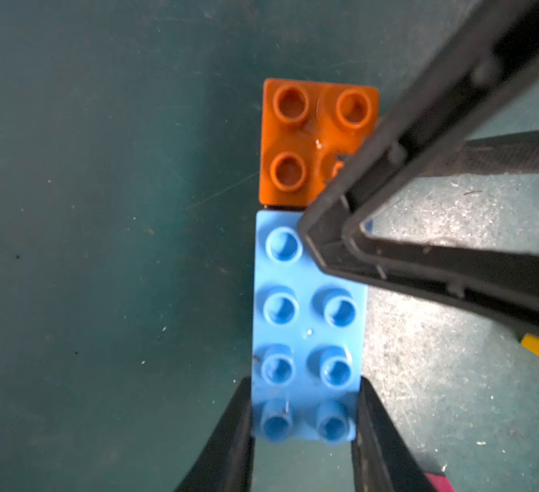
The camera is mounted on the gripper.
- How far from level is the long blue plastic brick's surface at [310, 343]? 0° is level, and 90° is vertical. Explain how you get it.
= Normal (right, down, forward): x=-0.09, y=0.06, z=-0.99
Up: x=-0.07, y=0.11, z=-0.99
Result: 3 deg.
